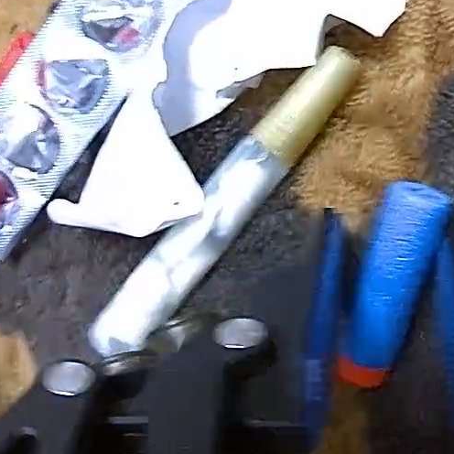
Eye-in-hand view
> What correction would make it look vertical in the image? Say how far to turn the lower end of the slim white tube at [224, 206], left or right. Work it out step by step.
Ends: lower [101, 356]; upper [352, 55]
Result: Turn it 40° right
